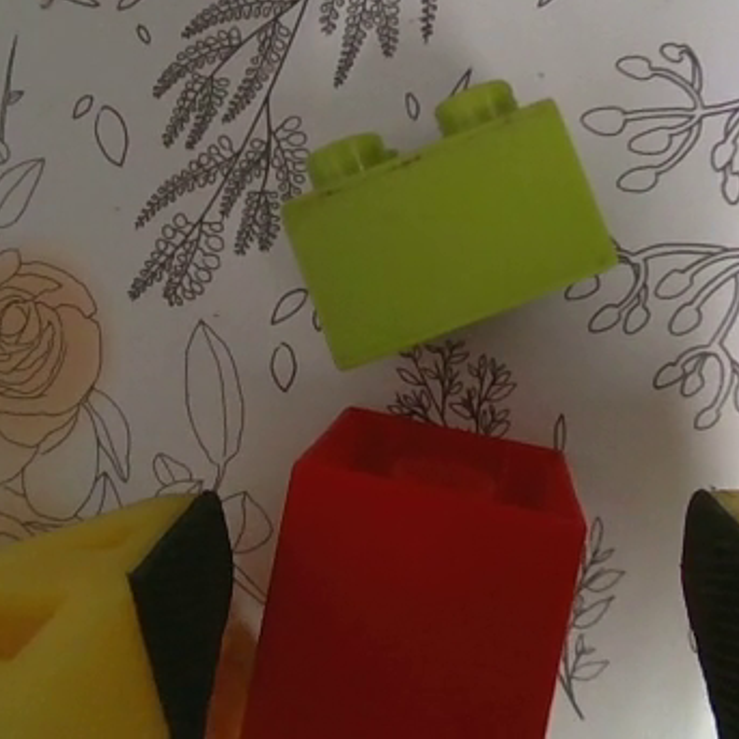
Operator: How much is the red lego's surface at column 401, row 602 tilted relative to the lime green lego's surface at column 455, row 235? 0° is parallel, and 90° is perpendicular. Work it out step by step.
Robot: Normal (right, down, forward): [-0.13, 0.11, -0.99]
Other normal: [-0.15, 0.16, -0.98]
Result: 3 degrees.
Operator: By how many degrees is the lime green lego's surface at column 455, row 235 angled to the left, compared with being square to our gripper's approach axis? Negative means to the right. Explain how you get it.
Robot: Normal (right, down, forward): [-0.15, 0.16, -0.98]
Fingers: [0.08, -0.58, 0.81]
Result: 3
